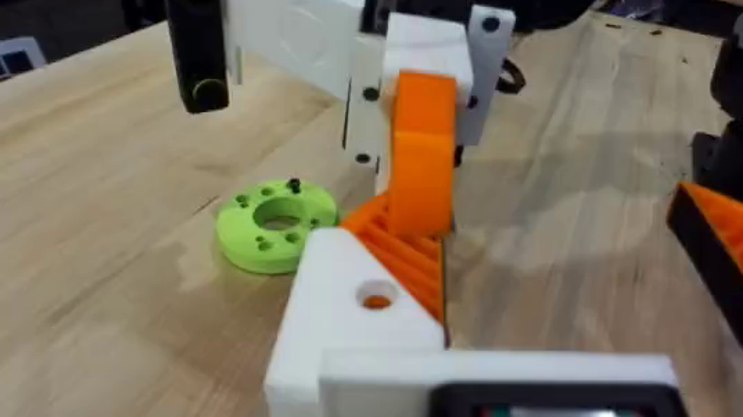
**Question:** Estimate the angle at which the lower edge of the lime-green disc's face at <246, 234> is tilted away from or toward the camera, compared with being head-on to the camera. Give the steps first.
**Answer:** Normal (right, down, forward): x=0.00, y=-0.75, z=-0.66
Result: 46° toward the camera

